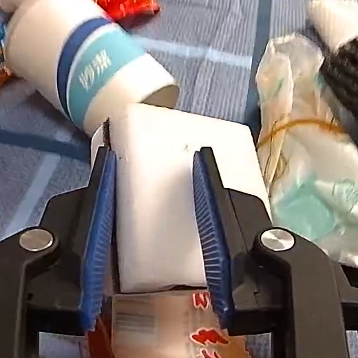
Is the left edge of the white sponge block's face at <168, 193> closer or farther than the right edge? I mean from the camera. closer
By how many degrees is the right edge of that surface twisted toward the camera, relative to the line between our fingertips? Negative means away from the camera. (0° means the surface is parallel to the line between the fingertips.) -23
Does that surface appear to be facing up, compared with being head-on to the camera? yep
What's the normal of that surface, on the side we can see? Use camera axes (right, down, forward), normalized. [0.44, -0.39, -0.80]
